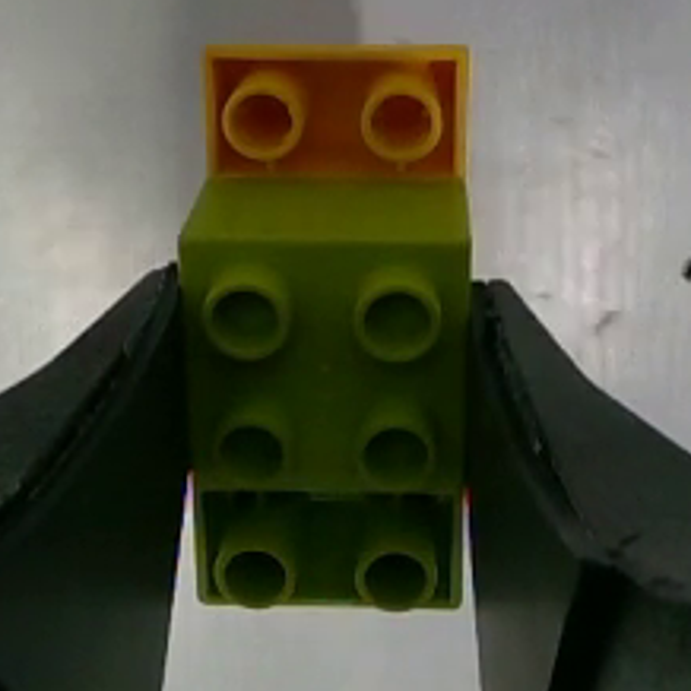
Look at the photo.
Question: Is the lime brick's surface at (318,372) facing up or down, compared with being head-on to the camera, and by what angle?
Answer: 24 deg down

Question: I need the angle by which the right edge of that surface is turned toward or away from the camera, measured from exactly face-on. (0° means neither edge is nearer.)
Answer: 3 deg toward the camera

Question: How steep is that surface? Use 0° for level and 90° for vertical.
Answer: 6 deg

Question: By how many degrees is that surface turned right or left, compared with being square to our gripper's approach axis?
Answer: 0 deg

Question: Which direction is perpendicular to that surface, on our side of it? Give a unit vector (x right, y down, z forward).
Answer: (-0.03, 0.39, -0.92)

